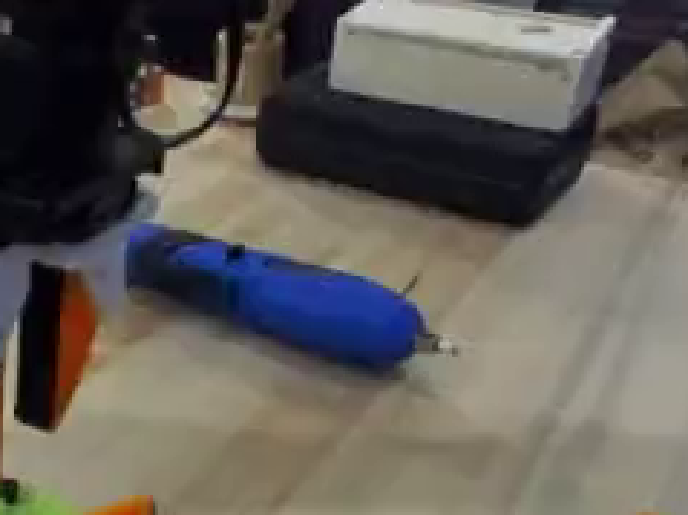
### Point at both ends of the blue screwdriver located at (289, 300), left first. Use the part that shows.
(127, 247) and (455, 355)

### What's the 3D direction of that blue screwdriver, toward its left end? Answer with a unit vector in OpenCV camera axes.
[-0.87, -0.27, 0.40]

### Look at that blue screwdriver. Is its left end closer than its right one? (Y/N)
N

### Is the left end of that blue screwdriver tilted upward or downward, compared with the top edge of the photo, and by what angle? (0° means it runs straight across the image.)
upward by 18 deg

